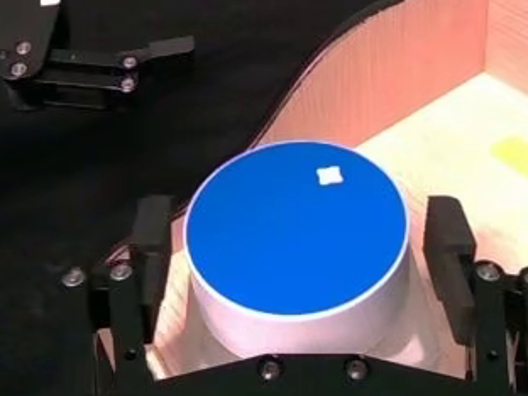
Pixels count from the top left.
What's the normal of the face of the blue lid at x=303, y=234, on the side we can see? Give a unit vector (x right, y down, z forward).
x=-0.14, y=-0.70, z=-0.70
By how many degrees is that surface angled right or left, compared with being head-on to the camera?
8 deg left
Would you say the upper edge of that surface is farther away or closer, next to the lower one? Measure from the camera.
farther away
